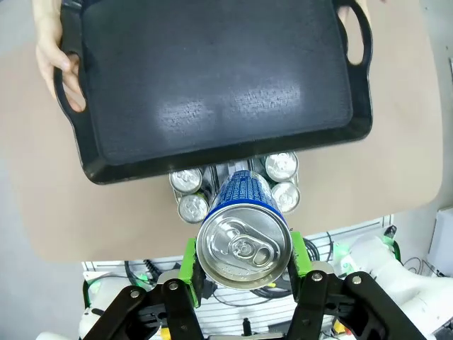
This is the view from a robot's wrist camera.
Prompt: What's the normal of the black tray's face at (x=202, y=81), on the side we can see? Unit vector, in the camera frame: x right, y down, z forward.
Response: [0.02, 0.28, -0.96]

